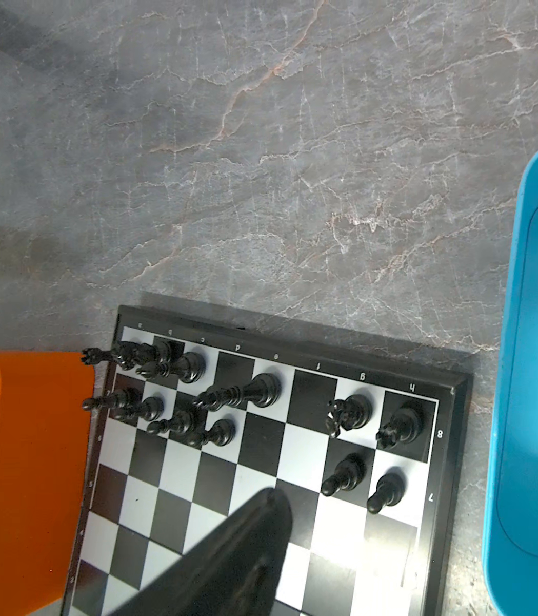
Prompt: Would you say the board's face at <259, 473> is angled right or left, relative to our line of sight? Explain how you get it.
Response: Normal (right, down, forward): (-0.69, -0.09, -0.72)
Result: Left.

